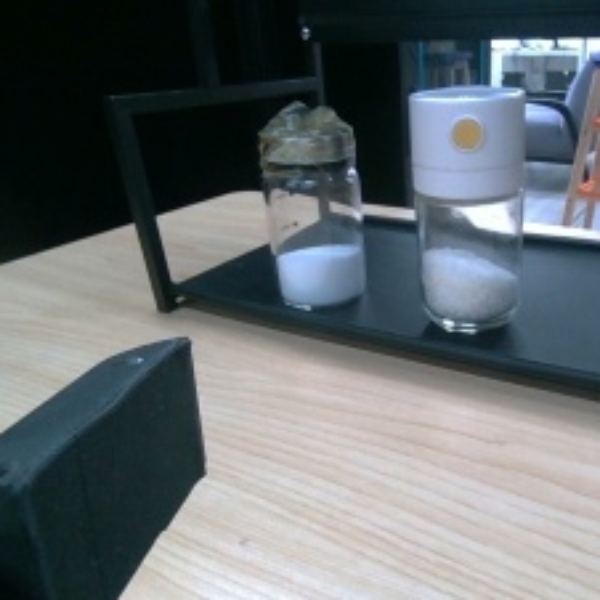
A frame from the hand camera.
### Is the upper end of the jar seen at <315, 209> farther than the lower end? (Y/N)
N

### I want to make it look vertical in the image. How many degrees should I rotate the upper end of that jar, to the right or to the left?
turn it 6° right

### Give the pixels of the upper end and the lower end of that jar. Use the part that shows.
<303, 104> and <326, 307>

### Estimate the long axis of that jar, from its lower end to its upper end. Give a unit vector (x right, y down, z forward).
x=-0.11, y=-0.93, z=-0.36

